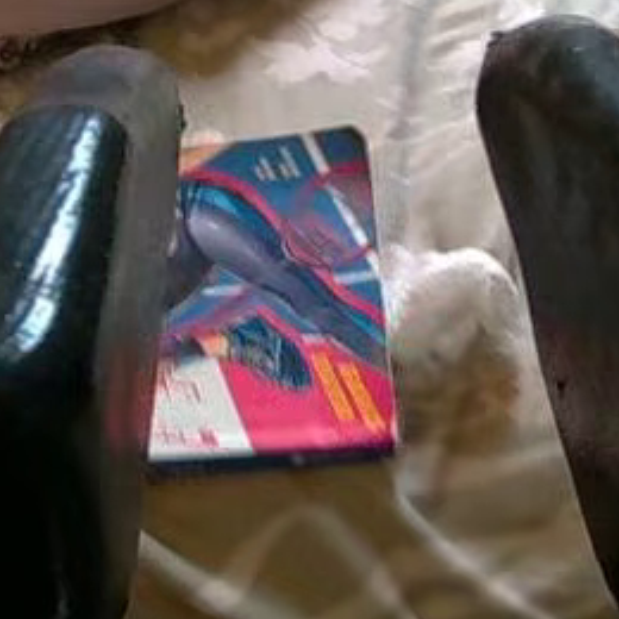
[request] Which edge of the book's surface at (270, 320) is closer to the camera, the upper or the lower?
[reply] Lower.
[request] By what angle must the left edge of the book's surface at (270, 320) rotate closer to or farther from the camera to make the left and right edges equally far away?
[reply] Turn it closer to the camera by 7 deg.
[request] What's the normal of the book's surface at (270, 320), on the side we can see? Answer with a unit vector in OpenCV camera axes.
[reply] x=-0.06, y=-0.51, z=-0.86
